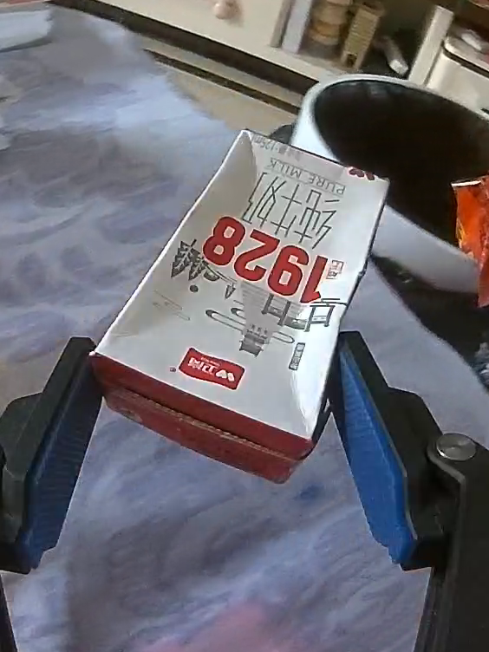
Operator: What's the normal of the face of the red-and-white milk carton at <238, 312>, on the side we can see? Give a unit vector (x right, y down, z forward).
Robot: x=0.15, y=-0.51, z=-0.85
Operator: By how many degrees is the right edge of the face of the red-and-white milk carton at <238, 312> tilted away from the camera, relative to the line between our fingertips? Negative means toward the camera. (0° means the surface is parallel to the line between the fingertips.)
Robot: 6
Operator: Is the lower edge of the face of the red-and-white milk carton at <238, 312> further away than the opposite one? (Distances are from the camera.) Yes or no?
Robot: No.
